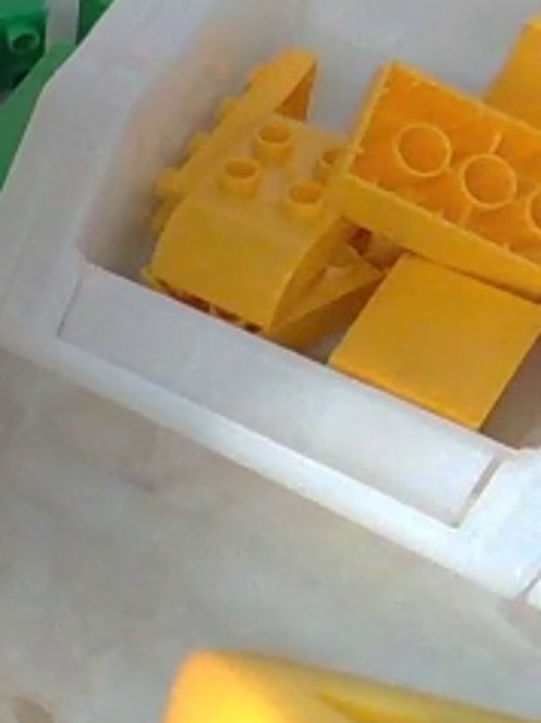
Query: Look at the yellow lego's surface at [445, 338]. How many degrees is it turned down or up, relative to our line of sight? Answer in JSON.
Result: {"direction": "up", "degrees": 34}
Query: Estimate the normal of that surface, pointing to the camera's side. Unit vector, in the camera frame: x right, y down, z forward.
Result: (0.13, -0.54, -0.83)
